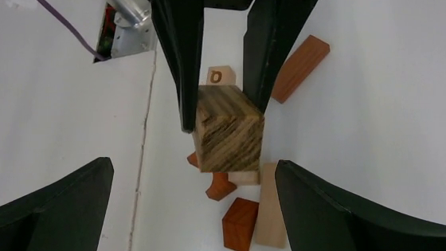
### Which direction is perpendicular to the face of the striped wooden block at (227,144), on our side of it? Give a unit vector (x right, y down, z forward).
[0.18, 0.36, -0.92]

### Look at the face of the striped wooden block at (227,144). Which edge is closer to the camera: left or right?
the left edge

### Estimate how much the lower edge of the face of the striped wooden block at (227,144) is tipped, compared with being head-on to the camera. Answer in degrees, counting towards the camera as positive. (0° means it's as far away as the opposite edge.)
-25

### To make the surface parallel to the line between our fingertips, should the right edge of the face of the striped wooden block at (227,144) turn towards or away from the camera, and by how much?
turn it 5° towards the camera

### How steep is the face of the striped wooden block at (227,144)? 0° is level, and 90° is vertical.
51°

